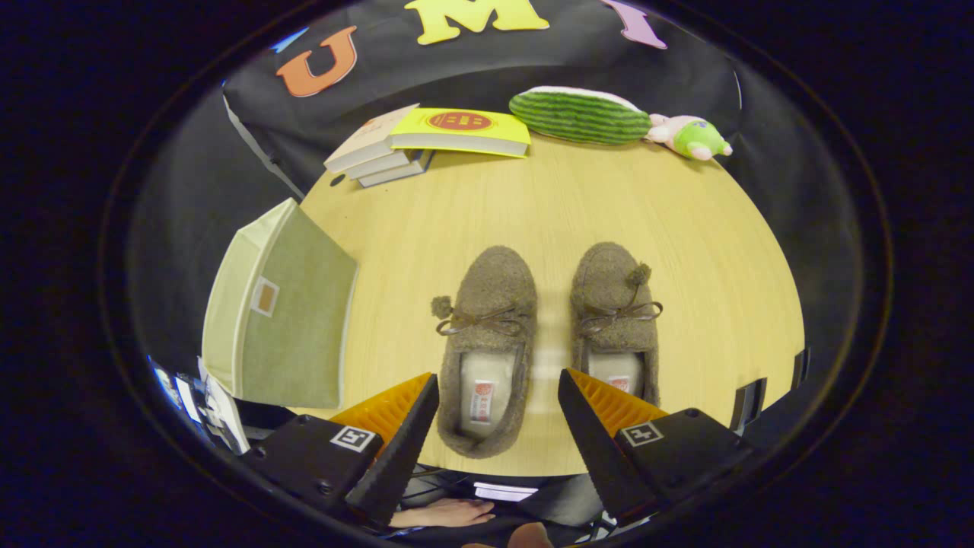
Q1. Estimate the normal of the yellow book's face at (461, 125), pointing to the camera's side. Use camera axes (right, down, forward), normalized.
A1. x=0.12, y=-0.44, z=-0.89

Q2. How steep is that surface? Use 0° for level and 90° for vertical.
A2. 21 degrees

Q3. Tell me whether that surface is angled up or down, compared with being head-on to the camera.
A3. Up

